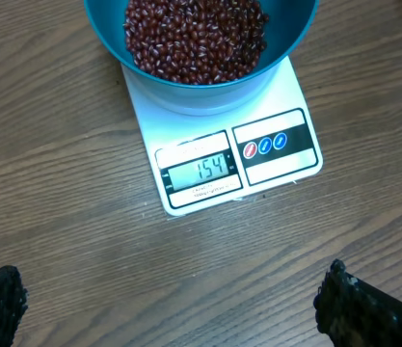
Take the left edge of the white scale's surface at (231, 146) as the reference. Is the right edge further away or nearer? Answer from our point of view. further away
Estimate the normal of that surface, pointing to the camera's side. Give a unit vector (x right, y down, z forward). [0.08, -0.04, -1.00]
